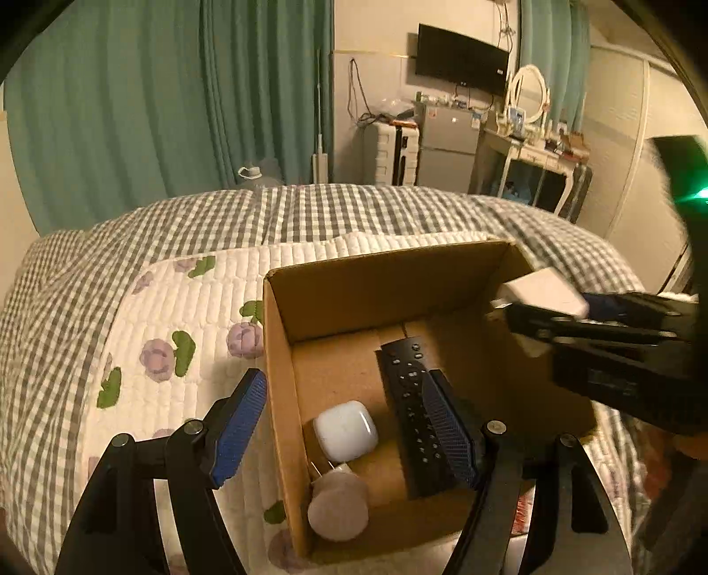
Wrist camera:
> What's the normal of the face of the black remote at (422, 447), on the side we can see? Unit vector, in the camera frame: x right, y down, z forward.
(-0.21, -0.51, -0.83)
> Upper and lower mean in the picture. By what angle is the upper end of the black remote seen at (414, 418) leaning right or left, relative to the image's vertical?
Left by 13°.
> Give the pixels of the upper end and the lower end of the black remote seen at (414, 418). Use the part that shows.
(395, 341) and (430, 495)
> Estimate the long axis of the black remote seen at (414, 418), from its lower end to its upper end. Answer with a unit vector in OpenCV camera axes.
(-0.18, -0.81, 0.55)
